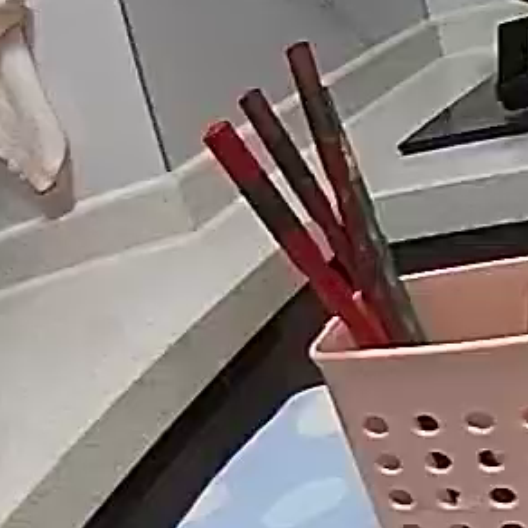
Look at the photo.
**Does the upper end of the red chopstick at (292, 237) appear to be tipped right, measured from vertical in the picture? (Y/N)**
N

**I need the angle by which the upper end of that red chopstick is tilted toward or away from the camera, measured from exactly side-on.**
toward by 21 deg

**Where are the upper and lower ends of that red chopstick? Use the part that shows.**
(209, 124) and (378, 350)

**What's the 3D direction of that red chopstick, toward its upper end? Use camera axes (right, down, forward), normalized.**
(-0.59, -0.73, -0.35)

